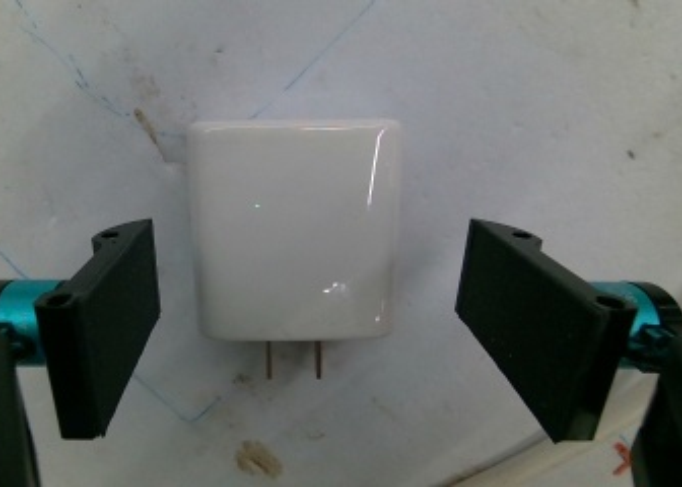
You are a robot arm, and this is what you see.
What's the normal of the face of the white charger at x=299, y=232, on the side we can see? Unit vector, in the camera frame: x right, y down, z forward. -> x=0.12, y=0.18, z=-0.98
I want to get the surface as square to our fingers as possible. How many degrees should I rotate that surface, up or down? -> Turn it 7 degrees down
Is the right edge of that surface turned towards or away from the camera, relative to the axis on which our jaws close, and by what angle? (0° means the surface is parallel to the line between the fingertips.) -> 2 degrees towards the camera
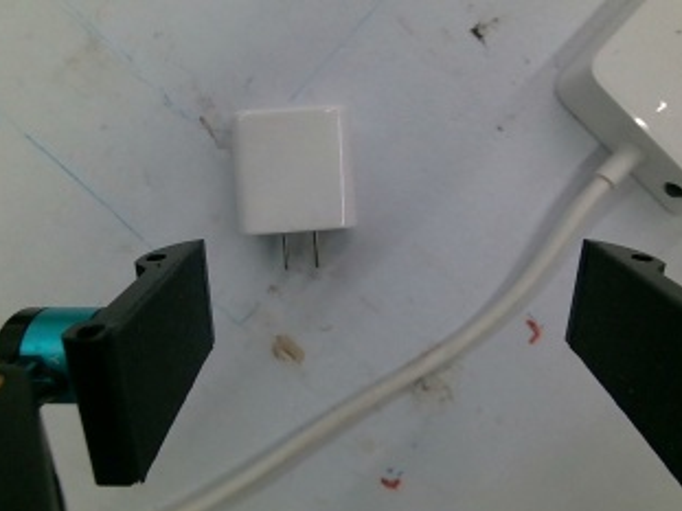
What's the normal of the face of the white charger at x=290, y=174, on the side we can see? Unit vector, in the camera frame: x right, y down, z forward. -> x=0.00, y=0.03, z=-1.00
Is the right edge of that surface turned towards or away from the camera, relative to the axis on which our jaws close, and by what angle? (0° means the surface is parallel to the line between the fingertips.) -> 1 degree away from the camera
